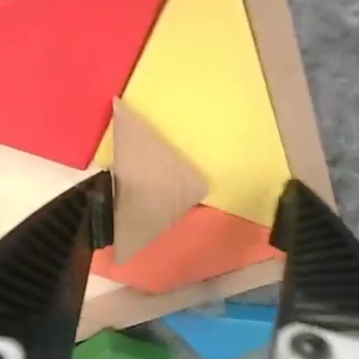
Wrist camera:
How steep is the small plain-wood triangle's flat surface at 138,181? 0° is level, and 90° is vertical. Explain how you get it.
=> Normal (right, down, forward): x=-0.20, y=0.40, z=-0.90
Up: x=0.23, y=0.50, z=-0.84
Result: 26°
